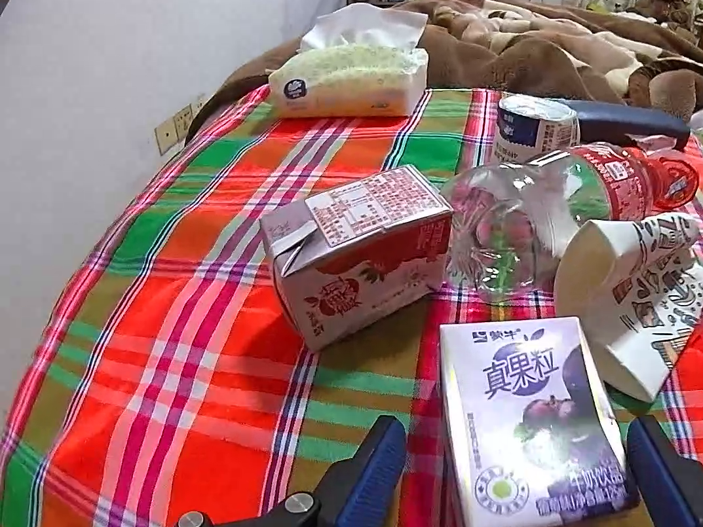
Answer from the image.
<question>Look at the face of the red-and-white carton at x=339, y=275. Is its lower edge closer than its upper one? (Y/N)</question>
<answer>N</answer>
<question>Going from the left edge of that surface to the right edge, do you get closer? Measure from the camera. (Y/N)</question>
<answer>N</answer>
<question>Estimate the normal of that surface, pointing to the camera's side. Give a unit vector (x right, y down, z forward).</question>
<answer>x=0.43, y=0.61, z=-0.66</answer>
